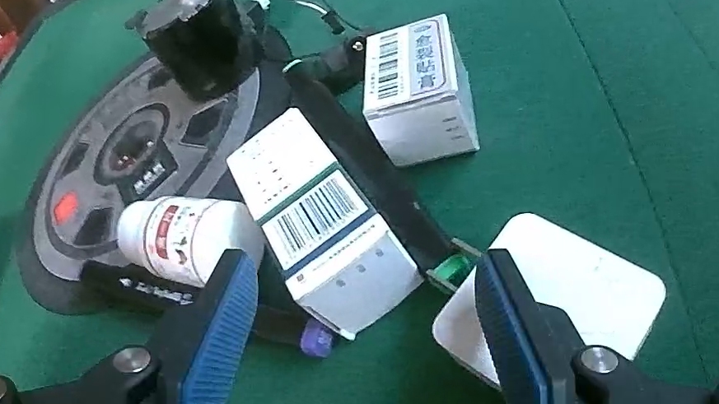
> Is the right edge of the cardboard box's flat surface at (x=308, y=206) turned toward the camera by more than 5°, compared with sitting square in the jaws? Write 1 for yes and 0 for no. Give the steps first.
Normal (right, down, forward): [-0.40, -0.53, -0.75]
Line between the fingertips: [1.00, 0.00, -0.01]
Result: 1
